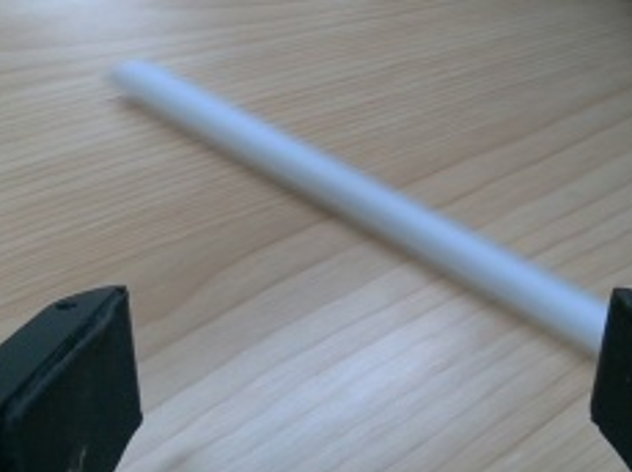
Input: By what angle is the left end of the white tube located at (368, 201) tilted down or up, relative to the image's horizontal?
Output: up by 28°
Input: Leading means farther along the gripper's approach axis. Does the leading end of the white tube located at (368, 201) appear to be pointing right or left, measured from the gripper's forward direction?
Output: left
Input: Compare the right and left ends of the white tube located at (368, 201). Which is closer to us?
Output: right
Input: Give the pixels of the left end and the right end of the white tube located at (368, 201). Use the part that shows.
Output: (116, 67) and (610, 332)
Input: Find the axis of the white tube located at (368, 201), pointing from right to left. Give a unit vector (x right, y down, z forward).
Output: [-0.85, -0.47, 0.26]
